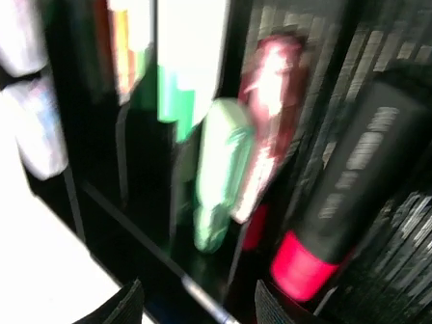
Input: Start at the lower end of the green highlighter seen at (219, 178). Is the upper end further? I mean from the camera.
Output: no
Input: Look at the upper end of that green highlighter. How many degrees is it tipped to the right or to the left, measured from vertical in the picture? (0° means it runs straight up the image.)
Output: right by 10°
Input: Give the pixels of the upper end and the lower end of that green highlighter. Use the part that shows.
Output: (233, 98) and (207, 252)
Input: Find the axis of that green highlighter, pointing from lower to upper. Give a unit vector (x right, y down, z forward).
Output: x=0.12, y=-0.78, z=-0.62
